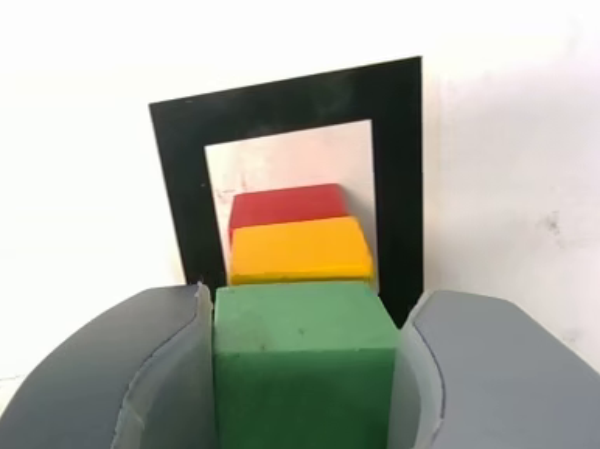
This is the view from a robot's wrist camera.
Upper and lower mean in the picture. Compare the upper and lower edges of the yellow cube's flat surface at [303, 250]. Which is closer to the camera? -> Lower
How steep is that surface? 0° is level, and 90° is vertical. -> 87°
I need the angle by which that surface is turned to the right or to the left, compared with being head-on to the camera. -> Left by 7°
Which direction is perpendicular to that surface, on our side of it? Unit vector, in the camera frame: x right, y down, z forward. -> [-0.05, -0.93, -0.37]
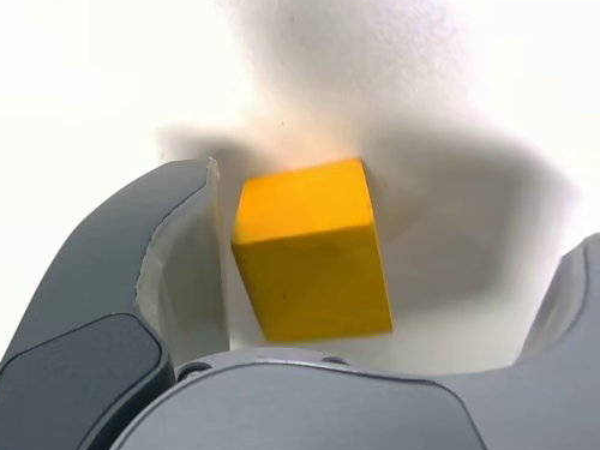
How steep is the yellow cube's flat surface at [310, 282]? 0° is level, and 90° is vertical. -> 5°
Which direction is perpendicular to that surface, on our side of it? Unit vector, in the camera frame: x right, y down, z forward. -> [0.04, 0.49, -0.87]
